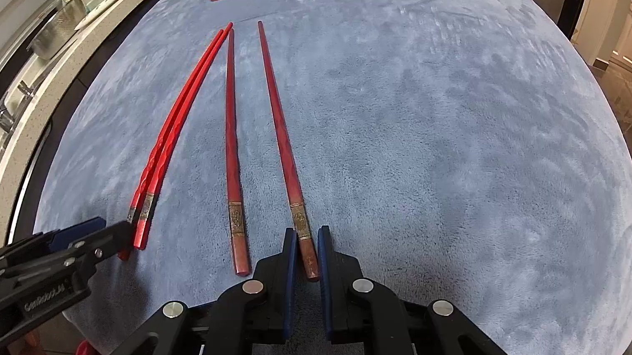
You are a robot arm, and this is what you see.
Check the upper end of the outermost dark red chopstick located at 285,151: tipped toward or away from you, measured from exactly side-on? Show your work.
Ends: upper 259,21; lower 314,281
Axis, lower to upper (right, down, forward): x=-0.23, y=-0.85, z=0.48
Result: away
